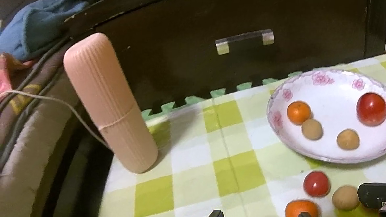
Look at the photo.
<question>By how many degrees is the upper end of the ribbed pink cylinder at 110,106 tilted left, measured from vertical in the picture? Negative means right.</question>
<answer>28</answer>
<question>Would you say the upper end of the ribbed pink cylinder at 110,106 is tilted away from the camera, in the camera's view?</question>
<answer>nope</answer>
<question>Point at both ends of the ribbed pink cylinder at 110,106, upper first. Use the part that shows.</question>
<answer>79,41 and 147,169</answer>
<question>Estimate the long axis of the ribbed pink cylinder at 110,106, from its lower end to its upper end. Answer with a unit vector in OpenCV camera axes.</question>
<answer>[-0.28, -0.79, -0.55]</answer>
